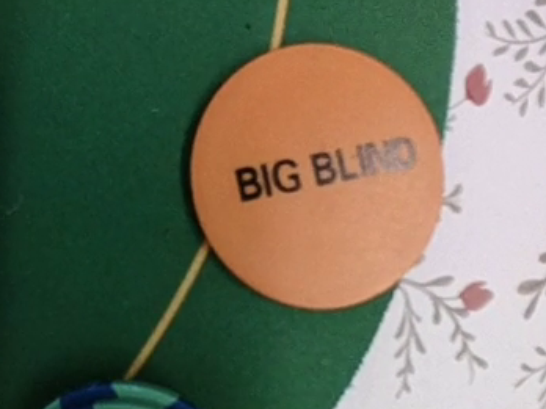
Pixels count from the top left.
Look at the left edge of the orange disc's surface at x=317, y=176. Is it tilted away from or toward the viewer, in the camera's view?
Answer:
toward
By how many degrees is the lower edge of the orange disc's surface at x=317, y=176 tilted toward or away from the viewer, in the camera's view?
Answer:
toward by 6 degrees
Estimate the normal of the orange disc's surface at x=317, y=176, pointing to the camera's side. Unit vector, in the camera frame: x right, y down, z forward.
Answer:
x=0.15, y=-0.04, z=-0.99
